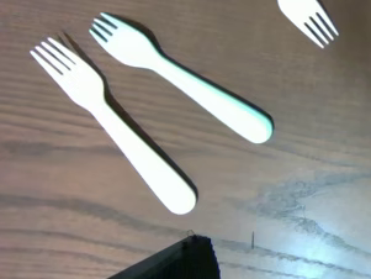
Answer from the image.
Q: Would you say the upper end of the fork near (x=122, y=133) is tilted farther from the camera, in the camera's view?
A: yes
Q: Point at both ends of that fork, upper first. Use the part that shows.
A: (x=43, y=41) and (x=189, y=211)
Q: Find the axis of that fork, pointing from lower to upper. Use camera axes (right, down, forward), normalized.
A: [-0.59, -0.78, 0.22]
